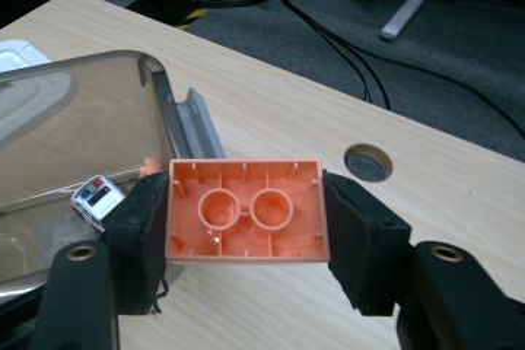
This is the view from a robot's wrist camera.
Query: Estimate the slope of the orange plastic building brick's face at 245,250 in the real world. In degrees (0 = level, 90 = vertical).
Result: 14°
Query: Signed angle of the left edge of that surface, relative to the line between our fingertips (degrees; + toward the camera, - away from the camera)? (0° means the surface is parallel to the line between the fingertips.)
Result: -5
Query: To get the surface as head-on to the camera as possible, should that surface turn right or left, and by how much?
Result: turn it left by 1°
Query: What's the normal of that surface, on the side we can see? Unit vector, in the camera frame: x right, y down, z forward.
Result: [0.07, -0.32, -0.94]
